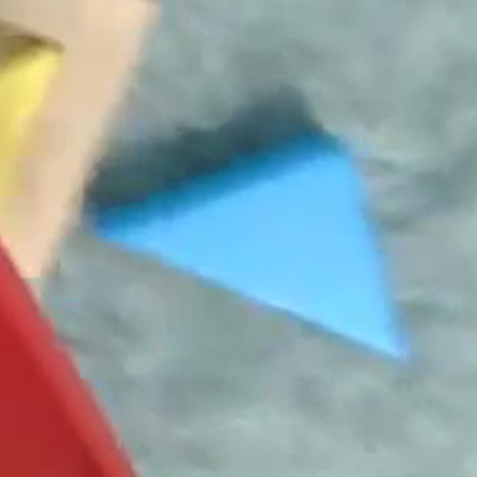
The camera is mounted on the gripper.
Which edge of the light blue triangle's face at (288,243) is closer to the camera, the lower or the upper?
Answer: upper
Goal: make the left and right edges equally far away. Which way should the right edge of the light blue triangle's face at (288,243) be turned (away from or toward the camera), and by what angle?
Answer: turn it 18° toward the camera
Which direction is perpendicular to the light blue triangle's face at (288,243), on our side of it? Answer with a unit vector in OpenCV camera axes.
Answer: (0.26, 0.30, -0.92)
